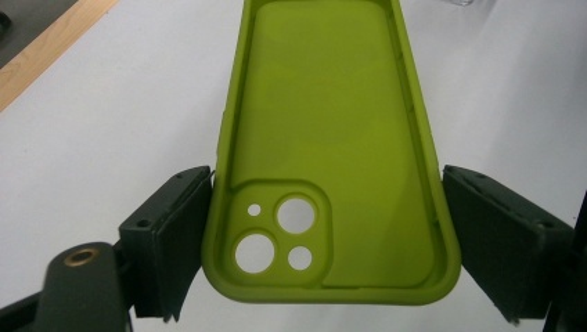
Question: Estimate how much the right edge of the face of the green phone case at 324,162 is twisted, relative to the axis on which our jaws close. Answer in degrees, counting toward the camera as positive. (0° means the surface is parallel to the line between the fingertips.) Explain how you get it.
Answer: Normal (right, down, forward): (-0.03, -0.48, -0.88)
Line between the fingertips: (1.00, 0.00, 0.00)
Result: 2

